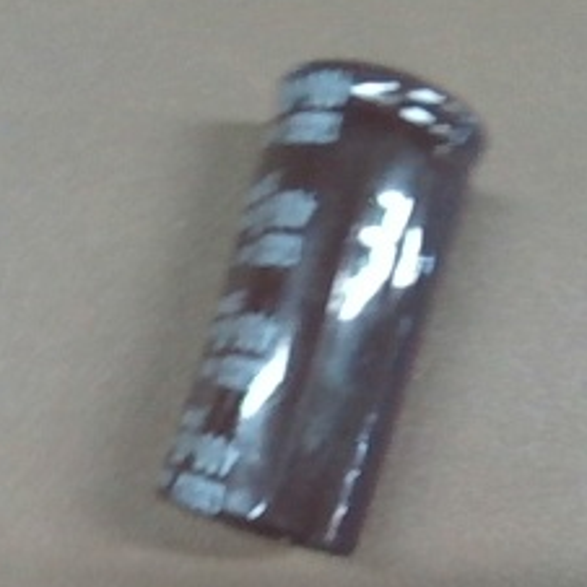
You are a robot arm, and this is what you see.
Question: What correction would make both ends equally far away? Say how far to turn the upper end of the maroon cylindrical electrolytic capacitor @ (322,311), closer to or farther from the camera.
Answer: Turn it 11 deg closer to the camera.

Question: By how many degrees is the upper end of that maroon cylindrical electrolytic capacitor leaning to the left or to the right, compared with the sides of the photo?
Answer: 16 deg right.

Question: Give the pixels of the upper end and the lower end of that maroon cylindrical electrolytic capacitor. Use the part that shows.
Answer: (394,69) and (257,531)

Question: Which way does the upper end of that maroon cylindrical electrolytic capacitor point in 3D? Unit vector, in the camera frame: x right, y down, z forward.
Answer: x=0.28, y=-0.94, z=0.19

